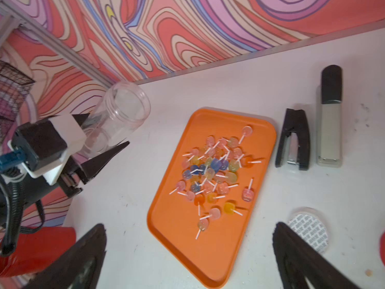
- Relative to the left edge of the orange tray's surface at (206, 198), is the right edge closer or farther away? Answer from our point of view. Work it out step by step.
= Normal (right, down, forward): x=-0.51, y=-0.35, z=-0.78
Result: Closer
